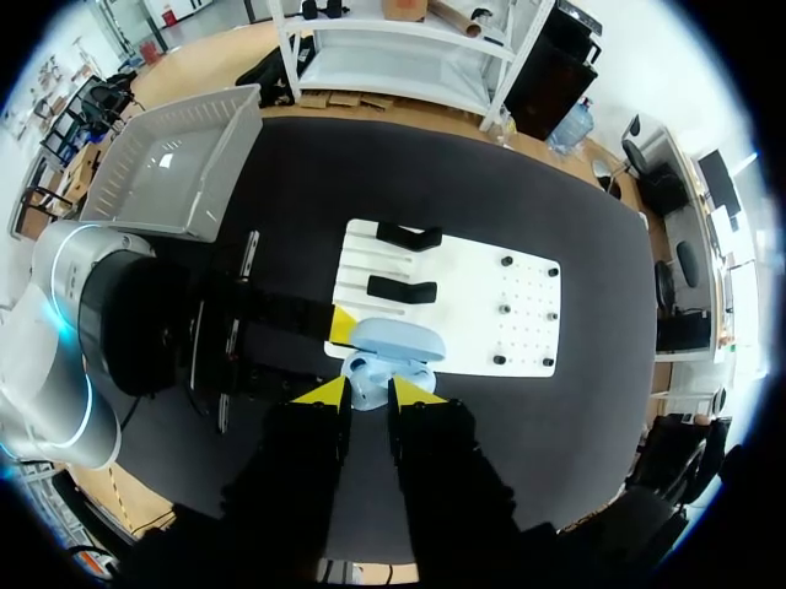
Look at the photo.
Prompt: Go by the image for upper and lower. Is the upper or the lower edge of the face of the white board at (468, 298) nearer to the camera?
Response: Lower

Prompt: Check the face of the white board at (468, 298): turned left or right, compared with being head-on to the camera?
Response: Right

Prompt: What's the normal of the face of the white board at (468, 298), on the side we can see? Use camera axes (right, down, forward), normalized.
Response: (0.12, -0.15, -0.98)

